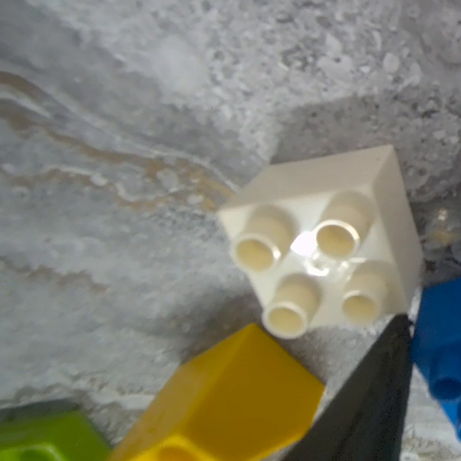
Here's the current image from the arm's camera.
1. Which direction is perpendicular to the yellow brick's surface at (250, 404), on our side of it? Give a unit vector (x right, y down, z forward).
x=0.55, y=-0.39, z=-0.74
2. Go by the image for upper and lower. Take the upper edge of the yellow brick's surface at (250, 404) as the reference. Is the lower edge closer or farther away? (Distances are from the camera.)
closer
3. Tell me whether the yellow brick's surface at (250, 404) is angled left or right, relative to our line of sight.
right
